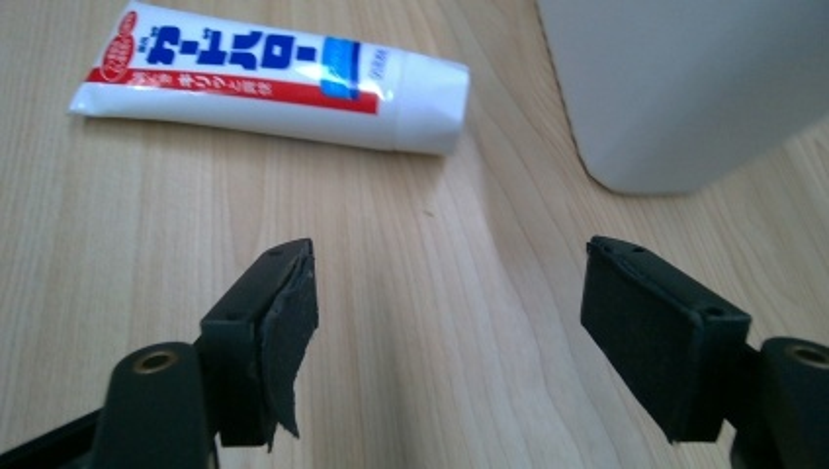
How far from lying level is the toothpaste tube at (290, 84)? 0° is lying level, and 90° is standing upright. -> 7°
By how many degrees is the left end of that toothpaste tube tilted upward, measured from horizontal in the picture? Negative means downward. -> 9
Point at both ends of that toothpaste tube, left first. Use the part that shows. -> (64, 48) and (464, 112)
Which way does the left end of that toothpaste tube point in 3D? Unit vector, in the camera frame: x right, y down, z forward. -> [-0.98, -0.17, 0.04]
